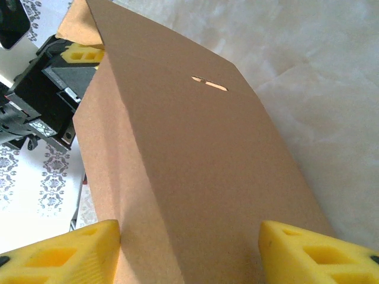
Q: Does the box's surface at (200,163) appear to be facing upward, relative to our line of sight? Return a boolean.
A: True
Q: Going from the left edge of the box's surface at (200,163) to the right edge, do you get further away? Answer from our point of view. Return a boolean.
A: True
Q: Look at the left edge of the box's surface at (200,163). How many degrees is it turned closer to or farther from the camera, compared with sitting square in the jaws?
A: 39 deg closer to the camera.
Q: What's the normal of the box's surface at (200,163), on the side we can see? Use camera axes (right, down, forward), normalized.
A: x=0.62, y=-0.53, z=-0.58
